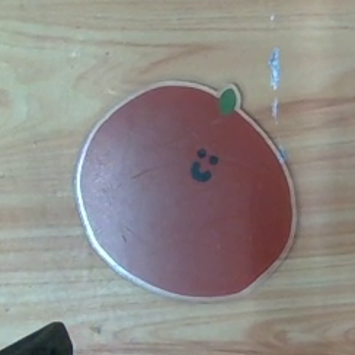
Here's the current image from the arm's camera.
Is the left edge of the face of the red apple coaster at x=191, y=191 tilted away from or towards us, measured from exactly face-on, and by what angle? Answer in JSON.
{"direction": "away", "degrees": 10}
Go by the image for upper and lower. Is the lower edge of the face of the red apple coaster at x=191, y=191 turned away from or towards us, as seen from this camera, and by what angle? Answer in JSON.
{"direction": "away", "degrees": 3}
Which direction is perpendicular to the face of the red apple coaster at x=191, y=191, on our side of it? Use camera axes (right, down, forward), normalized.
[-0.20, 0.03, -0.98]
